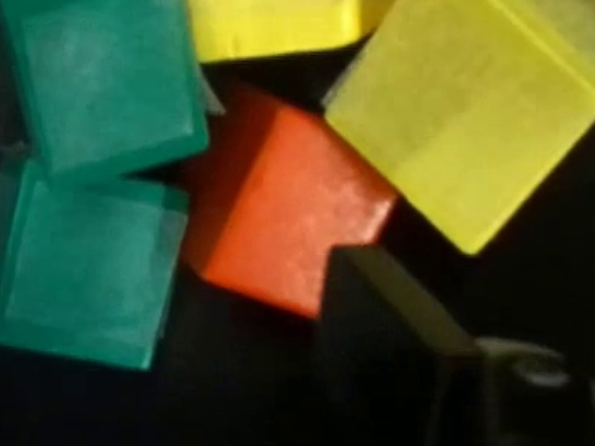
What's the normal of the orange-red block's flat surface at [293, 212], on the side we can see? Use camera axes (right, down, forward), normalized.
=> x=0.32, y=0.32, z=-0.89
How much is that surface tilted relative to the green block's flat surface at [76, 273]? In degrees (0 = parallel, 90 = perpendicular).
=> 2°
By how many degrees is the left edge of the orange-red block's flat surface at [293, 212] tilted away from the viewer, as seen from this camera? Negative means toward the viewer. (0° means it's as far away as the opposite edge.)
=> -20
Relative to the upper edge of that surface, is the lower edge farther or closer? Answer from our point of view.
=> farther
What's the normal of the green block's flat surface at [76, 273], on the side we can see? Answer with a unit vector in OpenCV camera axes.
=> x=0.35, y=0.30, z=-0.89
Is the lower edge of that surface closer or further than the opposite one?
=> further
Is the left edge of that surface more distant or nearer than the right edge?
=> nearer
